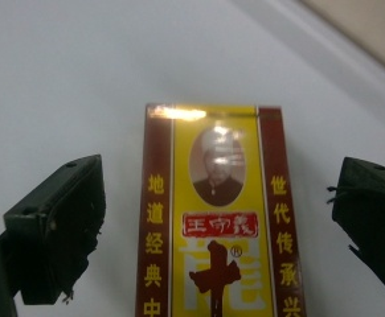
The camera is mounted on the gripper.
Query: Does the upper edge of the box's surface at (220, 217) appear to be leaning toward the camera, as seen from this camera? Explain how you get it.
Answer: Normal (right, down, forward): x=0.05, y=-0.33, z=-0.94
Result: no
